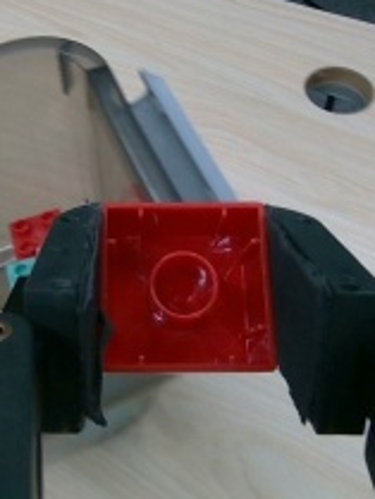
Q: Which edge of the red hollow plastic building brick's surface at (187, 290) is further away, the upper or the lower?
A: the upper edge
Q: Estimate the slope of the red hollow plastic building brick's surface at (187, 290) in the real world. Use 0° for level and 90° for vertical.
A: 12°
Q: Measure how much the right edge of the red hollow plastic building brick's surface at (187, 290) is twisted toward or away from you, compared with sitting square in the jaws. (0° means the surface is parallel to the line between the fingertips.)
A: toward me by 5°
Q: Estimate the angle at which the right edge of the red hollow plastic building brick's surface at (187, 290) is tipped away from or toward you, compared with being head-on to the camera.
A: 0°
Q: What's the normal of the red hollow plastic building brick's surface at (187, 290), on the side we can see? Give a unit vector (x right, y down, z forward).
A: x=0.01, y=-0.30, z=-0.95
